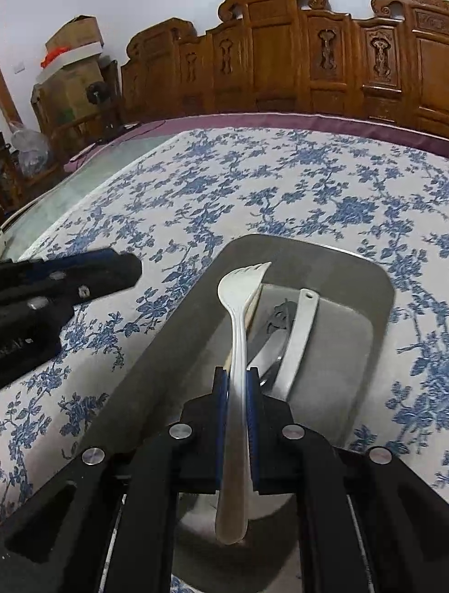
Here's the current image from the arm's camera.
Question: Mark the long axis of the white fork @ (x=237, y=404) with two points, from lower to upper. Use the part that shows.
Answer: (x=234, y=544) and (x=238, y=261)

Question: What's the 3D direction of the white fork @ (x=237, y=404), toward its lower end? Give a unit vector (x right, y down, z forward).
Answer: x=-0.04, y=0.85, z=-0.53

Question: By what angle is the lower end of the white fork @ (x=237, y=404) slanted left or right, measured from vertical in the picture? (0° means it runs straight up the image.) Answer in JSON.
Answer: {"direction": "left", "degrees": 1}

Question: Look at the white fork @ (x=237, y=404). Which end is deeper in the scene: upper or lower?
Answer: Upper.

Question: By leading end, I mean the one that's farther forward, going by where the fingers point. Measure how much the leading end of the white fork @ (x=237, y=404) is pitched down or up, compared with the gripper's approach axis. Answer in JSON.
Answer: {"direction": "up", "degrees": 46}

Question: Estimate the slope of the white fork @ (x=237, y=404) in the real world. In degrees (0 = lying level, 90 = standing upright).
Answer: 8 deg.

